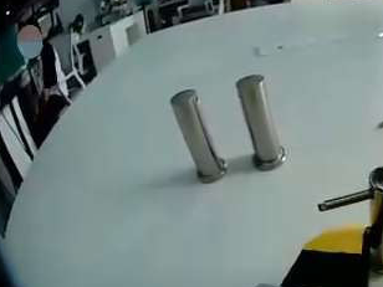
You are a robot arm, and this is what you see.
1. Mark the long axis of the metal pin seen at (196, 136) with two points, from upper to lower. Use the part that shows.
(181, 91) and (215, 180)
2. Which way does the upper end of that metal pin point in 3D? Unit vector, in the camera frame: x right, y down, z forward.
(-0.35, -0.80, -0.48)
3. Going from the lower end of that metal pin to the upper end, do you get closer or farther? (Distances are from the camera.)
Closer.
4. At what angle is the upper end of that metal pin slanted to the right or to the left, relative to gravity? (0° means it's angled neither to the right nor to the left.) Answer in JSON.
{"direction": "none", "degrees": 0}
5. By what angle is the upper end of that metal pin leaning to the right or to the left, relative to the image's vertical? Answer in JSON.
{"direction": "left", "degrees": 21}
